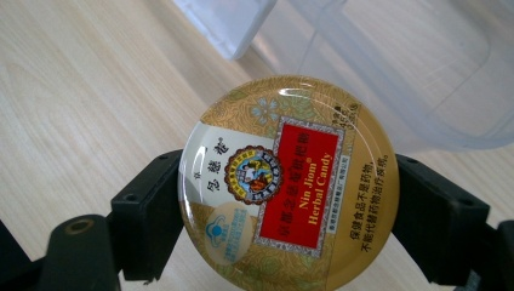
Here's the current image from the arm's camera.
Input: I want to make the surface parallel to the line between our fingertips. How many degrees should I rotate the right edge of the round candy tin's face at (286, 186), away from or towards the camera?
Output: Turn it 1° away from the camera.
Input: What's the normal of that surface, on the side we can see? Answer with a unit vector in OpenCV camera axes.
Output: x=-0.01, y=-0.08, z=-1.00
